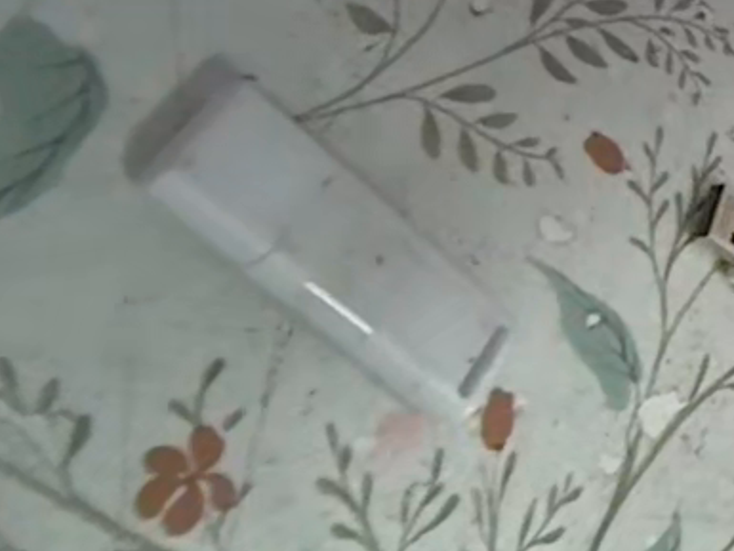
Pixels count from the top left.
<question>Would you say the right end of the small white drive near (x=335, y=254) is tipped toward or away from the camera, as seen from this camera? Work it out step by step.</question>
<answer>Ends: right (x=496, y=389); left (x=155, y=104)
Axis, left to right (right, down, forward): x=0.68, y=0.64, z=0.35
Result: away</answer>
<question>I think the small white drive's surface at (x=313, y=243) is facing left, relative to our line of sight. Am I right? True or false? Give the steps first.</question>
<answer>Normal (right, down, forward): x=0.49, y=-0.04, z=-0.87
Result: false</answer>
